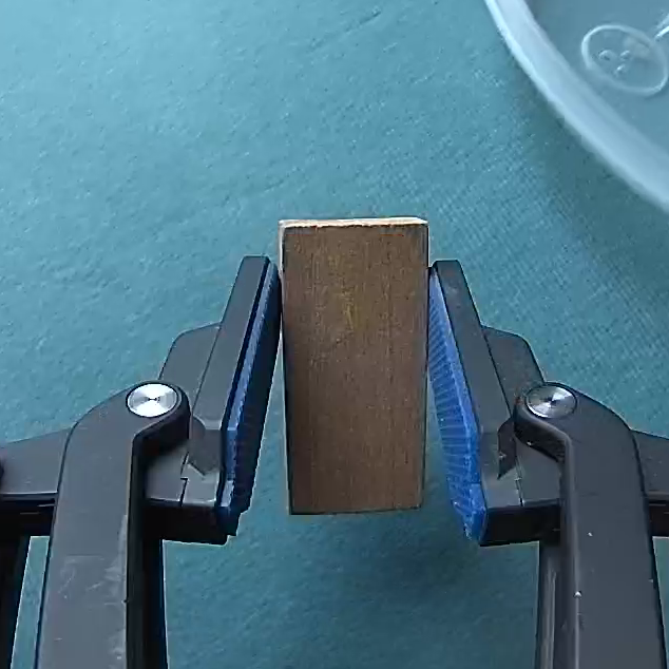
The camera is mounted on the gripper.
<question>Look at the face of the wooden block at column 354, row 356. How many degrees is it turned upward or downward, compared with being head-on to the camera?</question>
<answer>5° down</answer>
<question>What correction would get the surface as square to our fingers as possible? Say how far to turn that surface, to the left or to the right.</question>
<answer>0°</answer>
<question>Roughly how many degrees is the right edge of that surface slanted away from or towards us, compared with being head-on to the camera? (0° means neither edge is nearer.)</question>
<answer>2° away</answer>
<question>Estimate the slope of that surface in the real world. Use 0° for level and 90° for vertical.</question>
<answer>23°</answer>
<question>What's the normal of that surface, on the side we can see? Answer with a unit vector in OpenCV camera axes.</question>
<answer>x=0.00, y=0.06, z=-1.00</answer>
